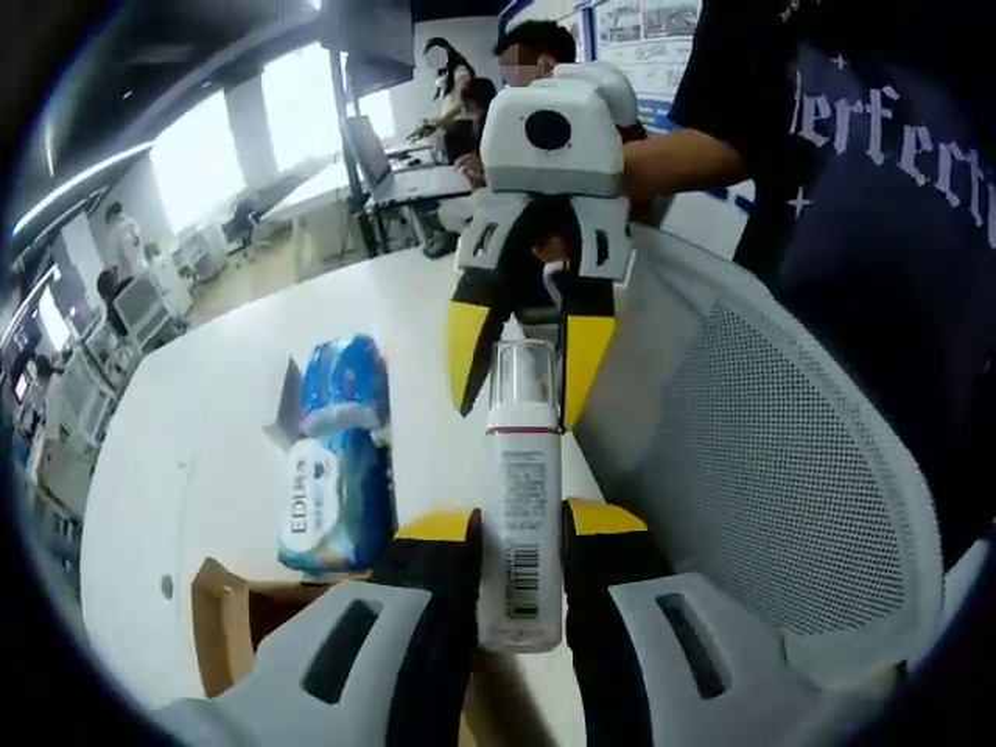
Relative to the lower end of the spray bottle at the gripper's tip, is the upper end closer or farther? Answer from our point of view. farther
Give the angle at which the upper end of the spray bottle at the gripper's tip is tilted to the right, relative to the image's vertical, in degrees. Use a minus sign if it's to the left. 0
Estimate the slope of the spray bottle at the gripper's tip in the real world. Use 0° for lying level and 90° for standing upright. 11°
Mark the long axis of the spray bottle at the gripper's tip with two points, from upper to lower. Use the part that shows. (524, 341) and (522, 652)
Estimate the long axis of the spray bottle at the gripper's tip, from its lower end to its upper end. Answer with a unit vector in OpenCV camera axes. [0.04, -0.85, 0.53]
